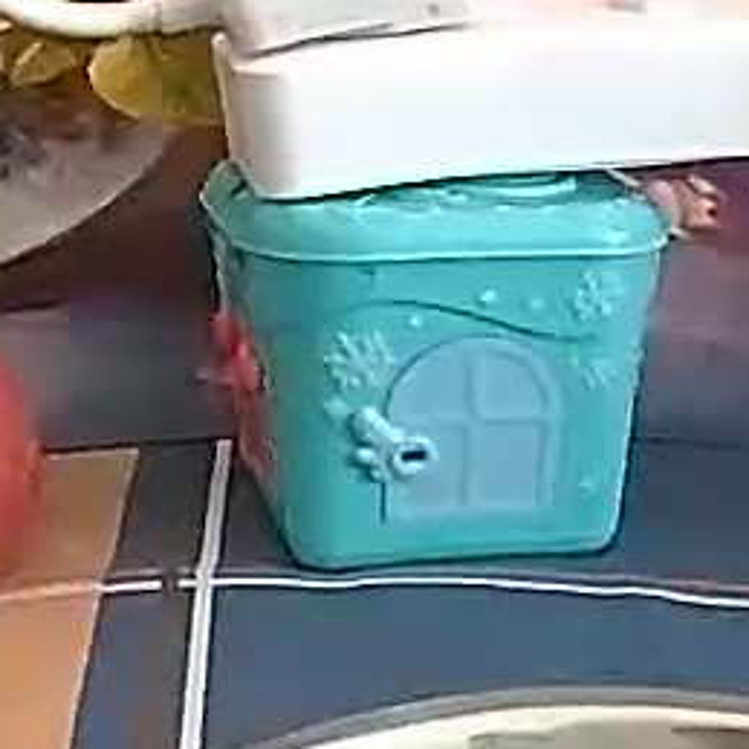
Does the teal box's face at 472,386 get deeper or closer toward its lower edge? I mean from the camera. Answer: deeper
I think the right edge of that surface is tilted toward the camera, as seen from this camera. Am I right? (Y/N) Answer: N
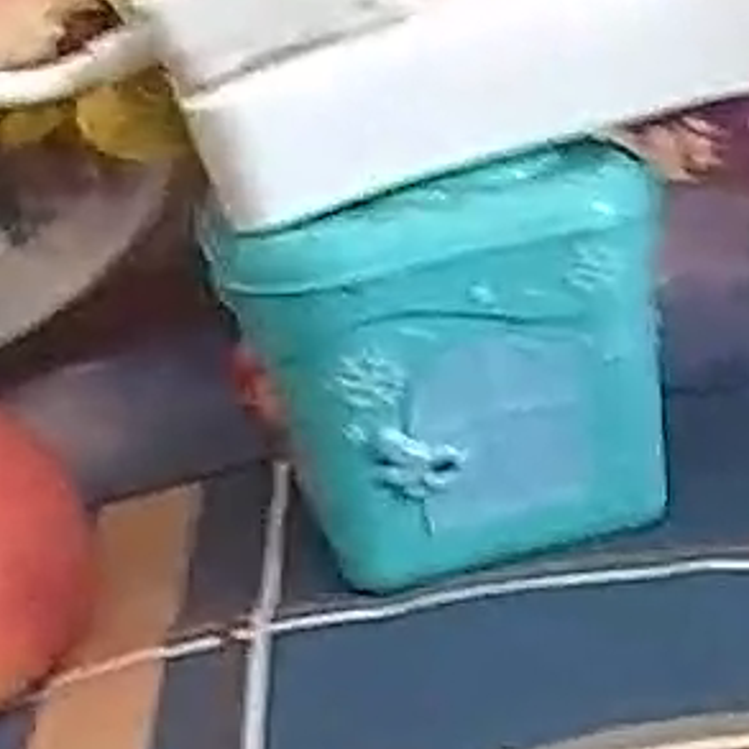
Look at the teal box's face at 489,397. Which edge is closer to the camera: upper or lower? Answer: upper
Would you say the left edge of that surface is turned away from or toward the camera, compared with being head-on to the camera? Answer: toward
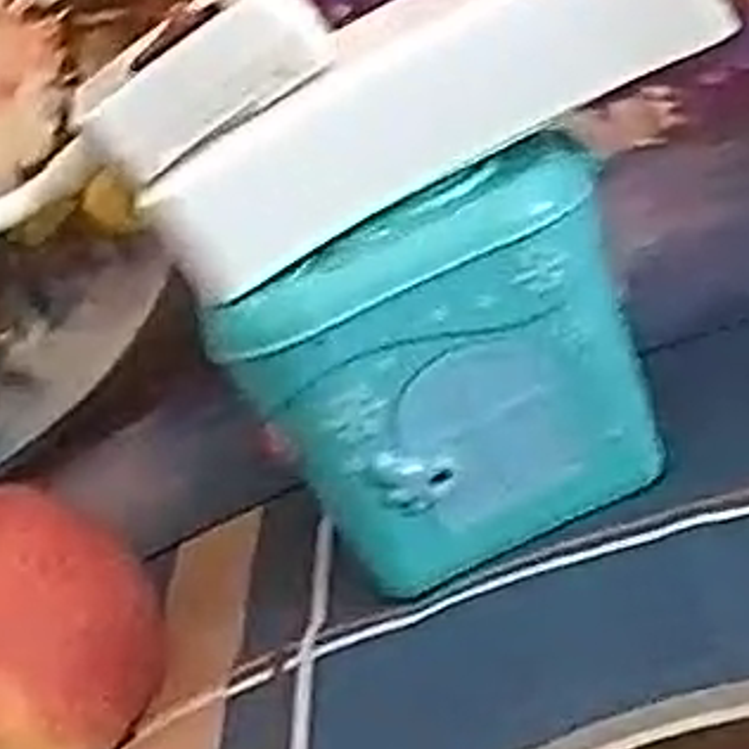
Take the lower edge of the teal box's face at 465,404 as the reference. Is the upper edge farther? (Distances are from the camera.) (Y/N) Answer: N
